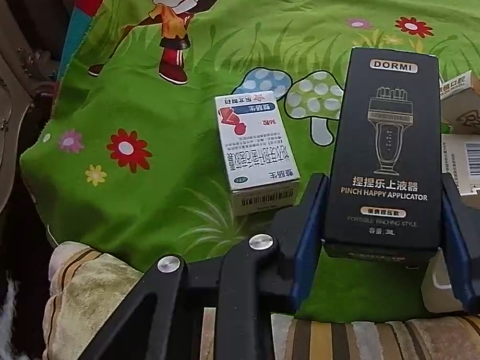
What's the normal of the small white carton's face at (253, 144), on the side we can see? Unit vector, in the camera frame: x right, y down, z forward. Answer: x=-0.01, y=-0.44, z=-0.90
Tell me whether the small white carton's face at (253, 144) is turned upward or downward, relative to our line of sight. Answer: up
